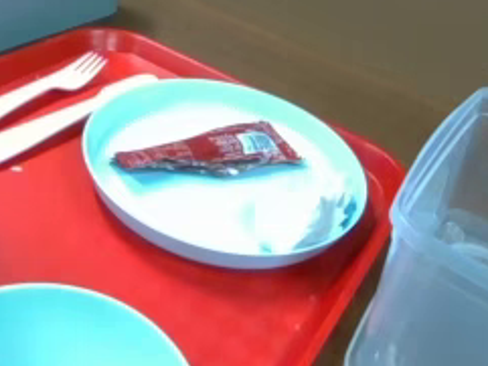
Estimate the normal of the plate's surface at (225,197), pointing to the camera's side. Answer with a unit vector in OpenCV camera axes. (0.19, -0.76, -0.62)
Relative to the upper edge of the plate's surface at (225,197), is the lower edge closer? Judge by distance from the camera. yes
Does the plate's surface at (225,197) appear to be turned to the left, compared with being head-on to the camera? no
